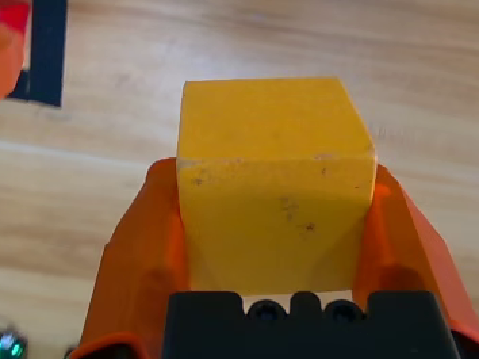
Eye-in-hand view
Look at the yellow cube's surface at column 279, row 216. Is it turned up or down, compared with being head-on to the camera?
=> Down.
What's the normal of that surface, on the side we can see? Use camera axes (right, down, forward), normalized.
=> [0.03, 0.56, -0.83]
